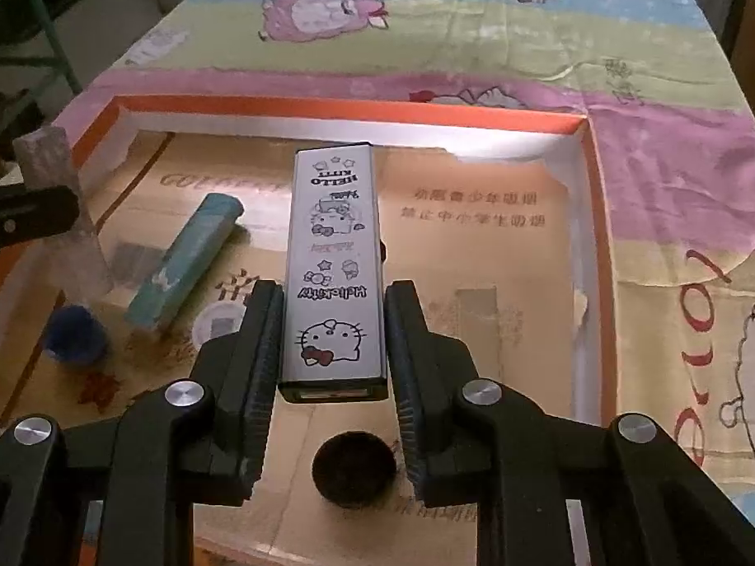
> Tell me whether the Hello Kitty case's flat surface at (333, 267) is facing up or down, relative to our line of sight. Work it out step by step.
Normal (right, down, forward): x=-0.03, y=-0.51, z=-0.86
Result: up
